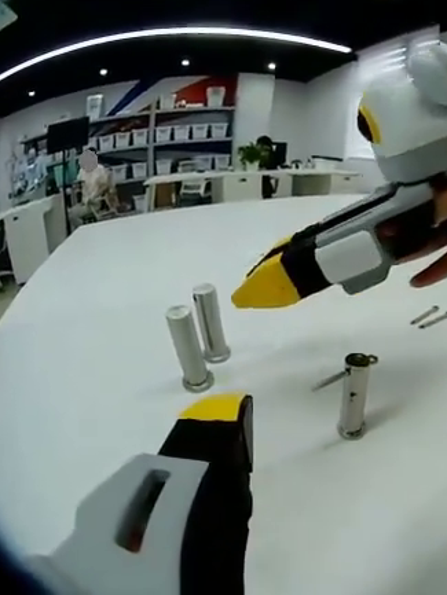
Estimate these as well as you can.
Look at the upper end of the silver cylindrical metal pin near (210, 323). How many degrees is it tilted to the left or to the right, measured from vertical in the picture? 11° to the left.
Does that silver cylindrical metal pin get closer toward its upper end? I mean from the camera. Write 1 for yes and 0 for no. 1
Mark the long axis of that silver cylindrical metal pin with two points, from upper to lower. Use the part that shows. (203, 284) and (219, 362)
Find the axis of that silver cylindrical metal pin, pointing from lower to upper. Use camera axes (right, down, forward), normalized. (-0.12, -0.89, -0.43)
